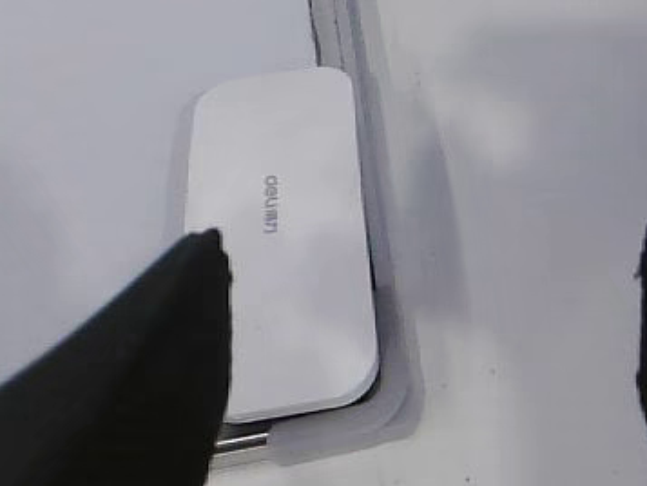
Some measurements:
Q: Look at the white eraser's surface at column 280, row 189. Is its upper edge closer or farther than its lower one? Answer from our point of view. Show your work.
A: Normal (right, down, forward): [-0.21, -0.51, -0.84]
Result: Farther.
